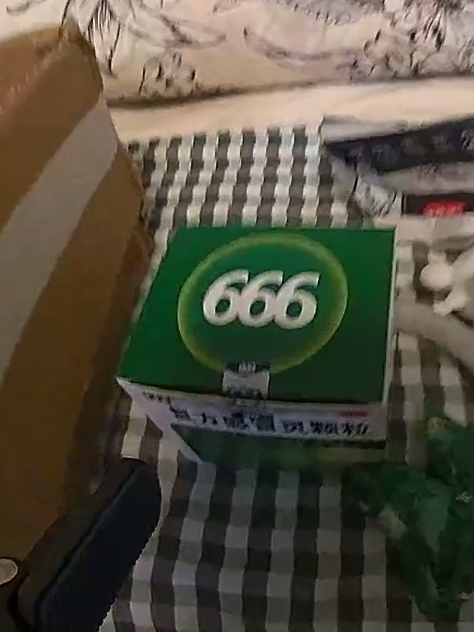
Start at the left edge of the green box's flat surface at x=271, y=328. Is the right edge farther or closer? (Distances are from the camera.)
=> Closer
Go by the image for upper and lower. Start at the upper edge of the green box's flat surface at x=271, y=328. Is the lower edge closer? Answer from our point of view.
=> Yes
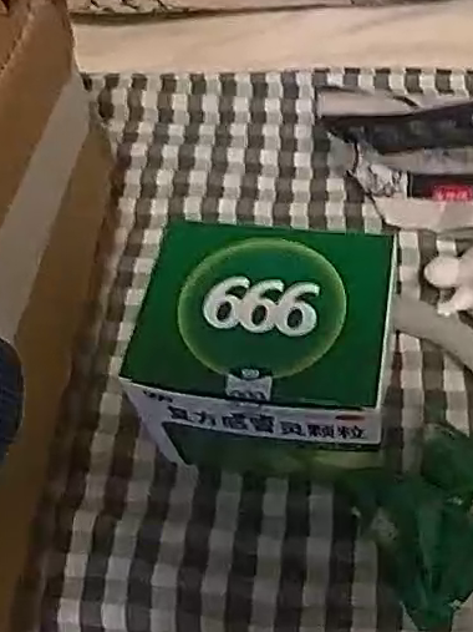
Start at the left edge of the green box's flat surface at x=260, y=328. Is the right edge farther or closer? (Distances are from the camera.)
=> Closer
